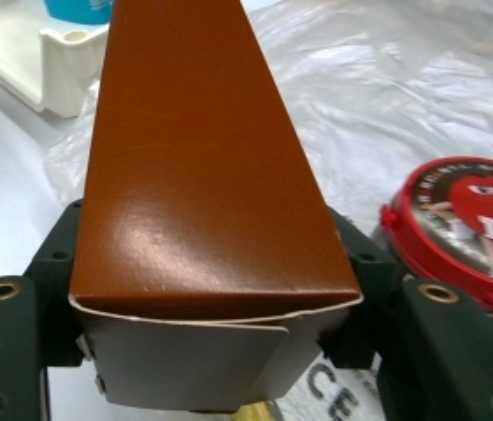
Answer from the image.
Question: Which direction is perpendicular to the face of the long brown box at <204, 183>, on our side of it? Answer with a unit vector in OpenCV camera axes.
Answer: x=0.17, y=-0.63, z=-0.76

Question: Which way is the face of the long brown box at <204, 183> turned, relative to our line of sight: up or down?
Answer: up

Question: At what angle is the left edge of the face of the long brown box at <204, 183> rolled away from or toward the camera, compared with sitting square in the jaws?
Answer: 0°

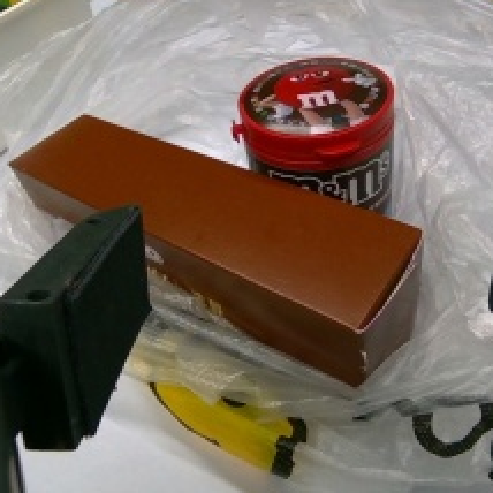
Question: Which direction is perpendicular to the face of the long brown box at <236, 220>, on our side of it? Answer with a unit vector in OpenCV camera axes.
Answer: x=-0.19, y=-0.66, z=-0.73

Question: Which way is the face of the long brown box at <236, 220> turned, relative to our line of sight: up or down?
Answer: up

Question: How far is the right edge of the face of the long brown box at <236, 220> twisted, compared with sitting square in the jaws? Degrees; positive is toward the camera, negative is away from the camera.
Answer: 9

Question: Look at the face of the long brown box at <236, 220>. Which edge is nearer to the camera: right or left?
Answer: right

